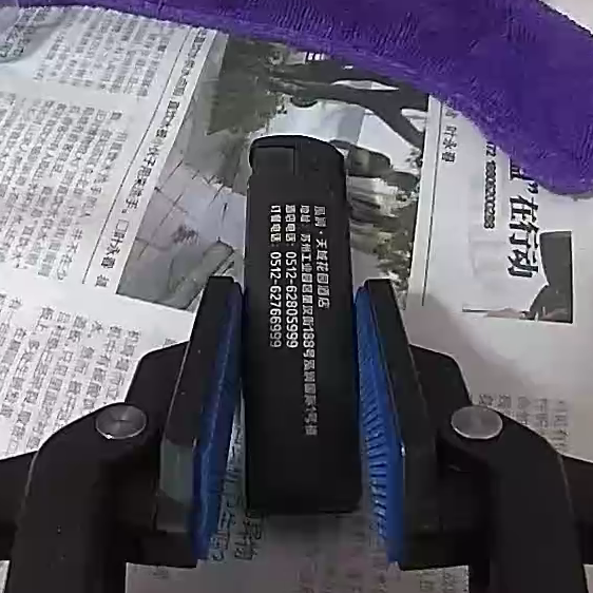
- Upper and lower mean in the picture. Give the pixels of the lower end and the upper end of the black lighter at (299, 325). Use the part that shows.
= (301, 515) and (298, 134)
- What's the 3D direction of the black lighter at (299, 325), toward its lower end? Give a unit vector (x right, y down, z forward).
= [0.01, 0.92, -0.40]
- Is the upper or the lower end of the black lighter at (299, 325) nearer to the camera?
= lower
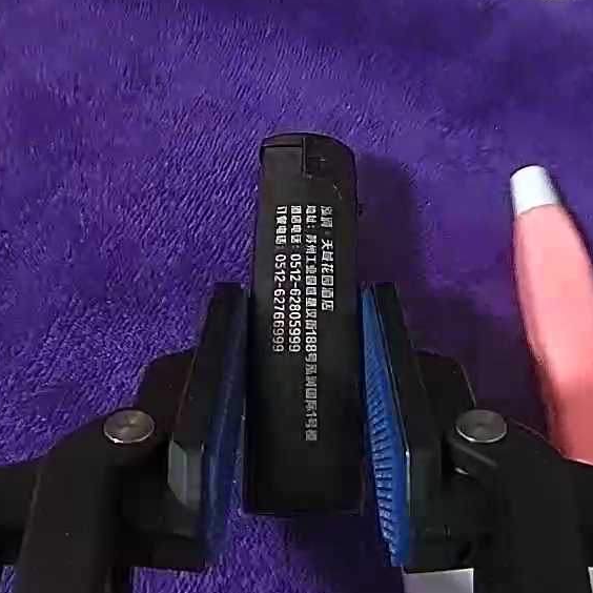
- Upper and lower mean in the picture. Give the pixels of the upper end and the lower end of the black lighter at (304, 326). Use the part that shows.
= (308, 134) and (300, 516)
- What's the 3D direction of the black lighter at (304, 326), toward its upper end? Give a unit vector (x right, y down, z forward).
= [0.03, -0.96, 0.28]
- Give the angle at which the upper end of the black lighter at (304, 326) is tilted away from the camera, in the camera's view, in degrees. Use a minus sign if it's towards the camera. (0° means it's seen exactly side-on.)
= 15
